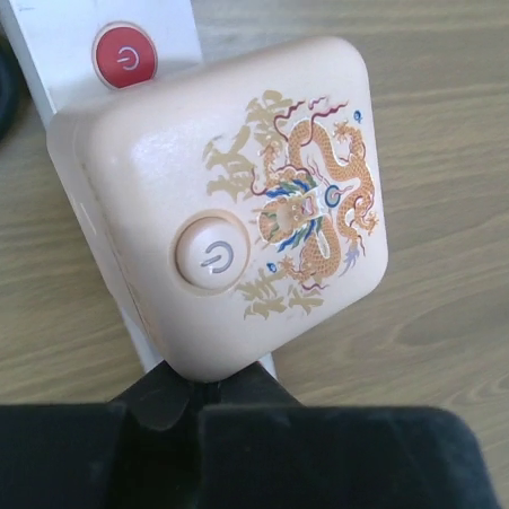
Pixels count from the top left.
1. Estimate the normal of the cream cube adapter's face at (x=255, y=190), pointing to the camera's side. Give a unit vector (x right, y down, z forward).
(0.52, 0.14, -0.84)
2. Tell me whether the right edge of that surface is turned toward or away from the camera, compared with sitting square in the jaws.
Away.
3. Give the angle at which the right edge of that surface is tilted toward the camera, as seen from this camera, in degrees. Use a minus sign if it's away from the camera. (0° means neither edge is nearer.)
-31
